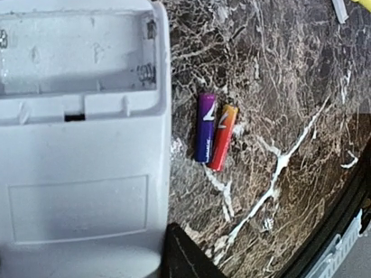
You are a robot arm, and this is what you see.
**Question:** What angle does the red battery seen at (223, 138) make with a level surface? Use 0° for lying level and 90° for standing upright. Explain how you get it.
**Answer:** Ends: upper (230, 105); lower (215, 170)
Axis, lower to upper (right, down, forward): x=0.24, y=-0.97, z=0.06
Up: x=0.60, y=0.12, z=-0.79
Result: 1 degree

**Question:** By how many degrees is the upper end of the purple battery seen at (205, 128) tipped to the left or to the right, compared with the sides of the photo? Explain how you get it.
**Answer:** Ends: upper (207, 93); lower (202, 162)
Result: 4 degrees right

